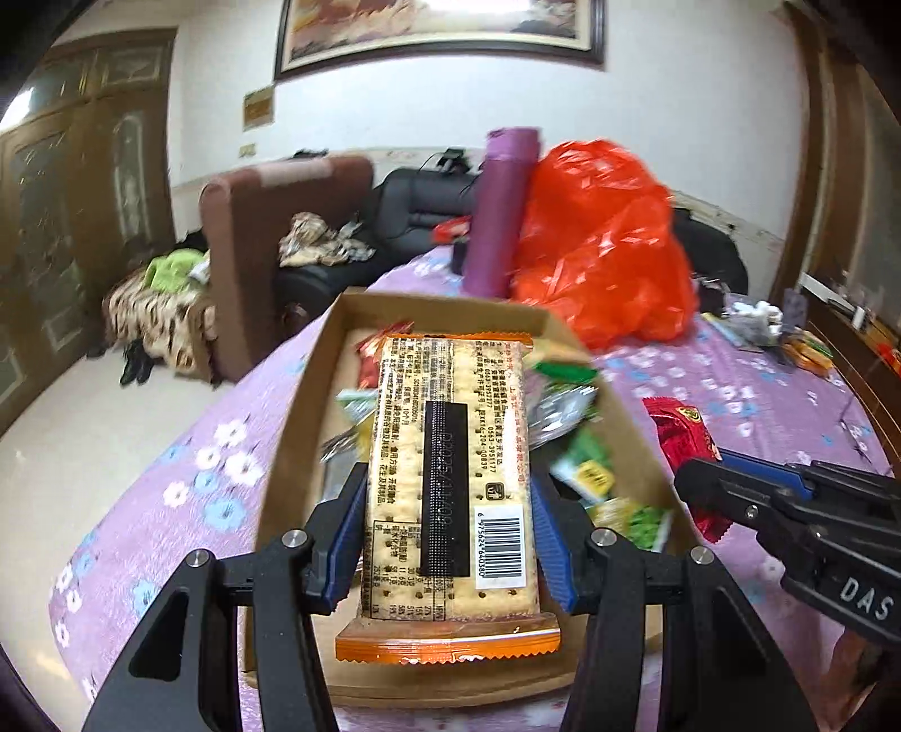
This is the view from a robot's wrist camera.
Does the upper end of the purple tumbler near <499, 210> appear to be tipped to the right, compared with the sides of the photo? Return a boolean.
true

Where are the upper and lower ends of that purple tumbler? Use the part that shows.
<517, 123> and <481, 297>

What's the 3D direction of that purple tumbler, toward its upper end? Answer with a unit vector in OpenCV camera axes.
(0.18, -0.88, -0.43)

